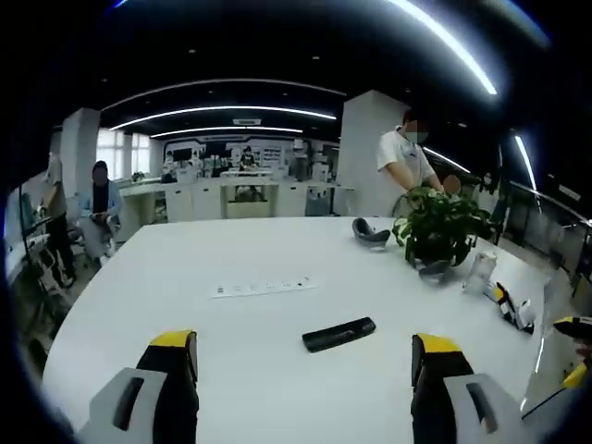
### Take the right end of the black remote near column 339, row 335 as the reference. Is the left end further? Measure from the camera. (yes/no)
No

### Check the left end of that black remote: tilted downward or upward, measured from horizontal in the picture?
Down

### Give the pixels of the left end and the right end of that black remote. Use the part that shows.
column 304, row 345 and column 374, row 322

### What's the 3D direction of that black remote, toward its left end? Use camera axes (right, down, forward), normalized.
[-0.95, 0.06, -0.31]

